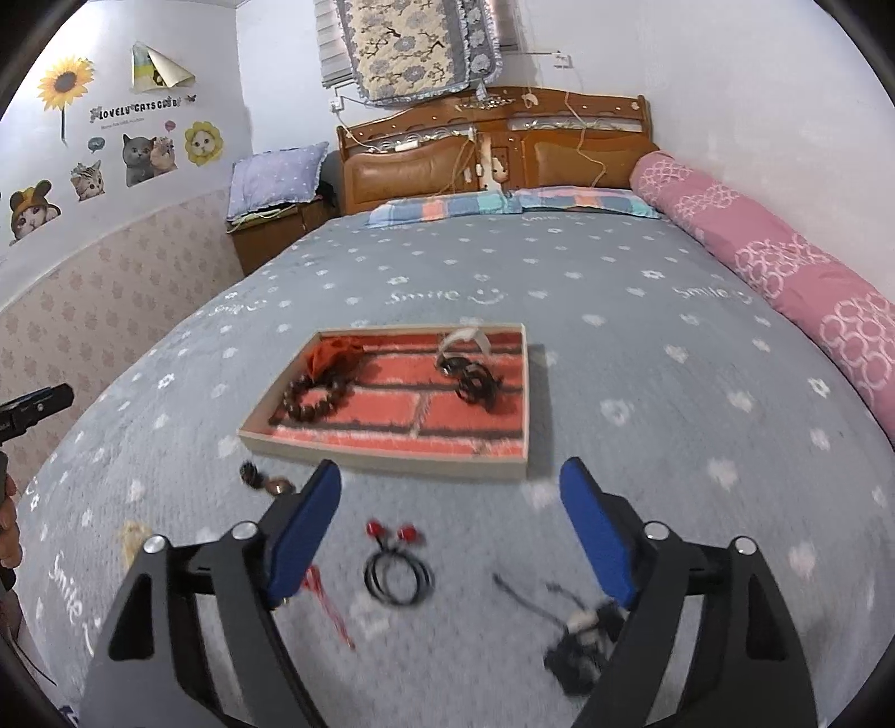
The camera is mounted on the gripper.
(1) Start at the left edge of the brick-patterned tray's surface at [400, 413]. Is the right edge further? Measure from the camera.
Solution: No
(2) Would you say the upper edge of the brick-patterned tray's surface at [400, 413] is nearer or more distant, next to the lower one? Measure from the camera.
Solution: More distant
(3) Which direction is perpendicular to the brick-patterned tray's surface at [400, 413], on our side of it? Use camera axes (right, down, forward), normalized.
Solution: x=-0.12, y=-0.81, z=-0.57
